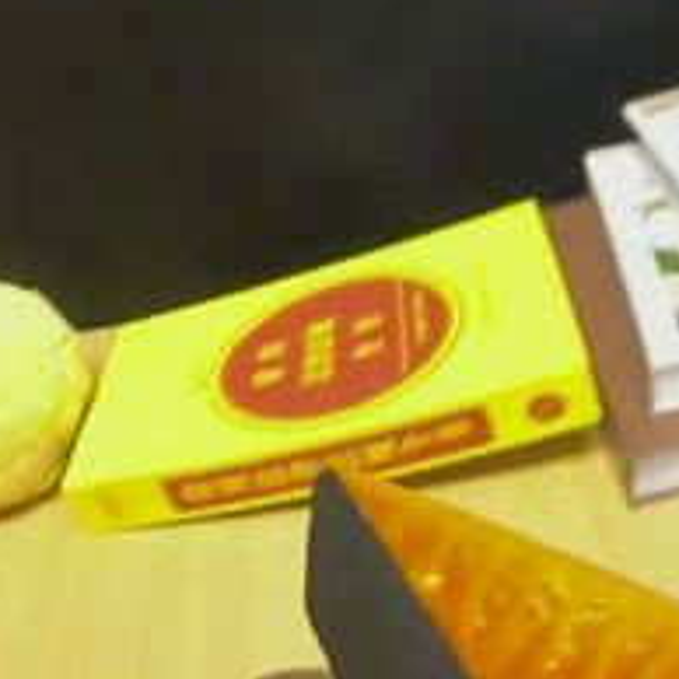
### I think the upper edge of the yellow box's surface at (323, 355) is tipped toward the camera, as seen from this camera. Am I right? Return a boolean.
False

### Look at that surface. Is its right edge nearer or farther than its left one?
Nearer.

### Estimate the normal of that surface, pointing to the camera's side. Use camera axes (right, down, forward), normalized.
[-0.32, -0.75, -0.59]

